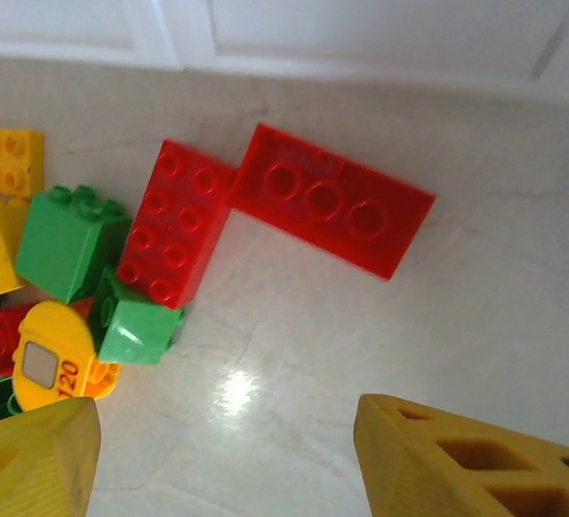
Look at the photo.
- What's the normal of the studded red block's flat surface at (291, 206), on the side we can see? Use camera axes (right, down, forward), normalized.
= [-0.18, 0.14, -0.97]
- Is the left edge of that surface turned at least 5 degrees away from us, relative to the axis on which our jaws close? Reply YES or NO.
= YES
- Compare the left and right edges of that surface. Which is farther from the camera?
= the left edge
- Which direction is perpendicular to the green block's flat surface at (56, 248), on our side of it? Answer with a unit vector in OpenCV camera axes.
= [-0.20, 0.16, -0.97]
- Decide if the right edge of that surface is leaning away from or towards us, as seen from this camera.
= towards us
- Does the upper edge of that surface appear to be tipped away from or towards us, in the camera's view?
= towards us
